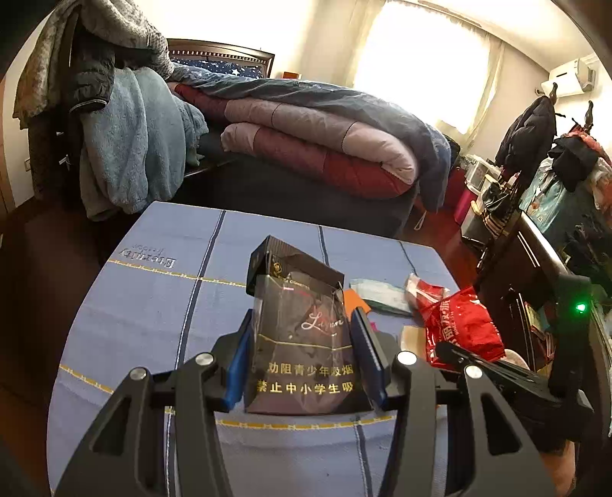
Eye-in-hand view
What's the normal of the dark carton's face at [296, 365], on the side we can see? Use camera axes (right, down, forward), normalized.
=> (0.38, -0.73, -0.57)
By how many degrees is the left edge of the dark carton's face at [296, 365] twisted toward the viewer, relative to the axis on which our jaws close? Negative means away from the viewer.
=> 22
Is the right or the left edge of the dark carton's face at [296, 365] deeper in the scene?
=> Right.
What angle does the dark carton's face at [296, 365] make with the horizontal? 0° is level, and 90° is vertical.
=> 9°.
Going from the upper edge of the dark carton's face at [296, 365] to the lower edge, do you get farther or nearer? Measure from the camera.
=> Nearer.
